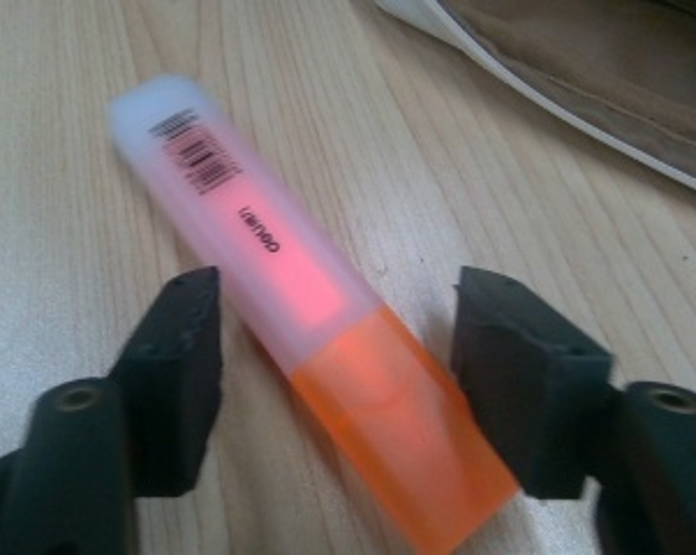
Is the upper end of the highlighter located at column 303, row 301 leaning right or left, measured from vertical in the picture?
Left.
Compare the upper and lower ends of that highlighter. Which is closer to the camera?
The lower end.
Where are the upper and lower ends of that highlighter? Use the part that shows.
column 136, row 84 and column 479, row 529
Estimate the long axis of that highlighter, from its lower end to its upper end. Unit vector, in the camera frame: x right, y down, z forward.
(-0.61, -0.75, 0.25)
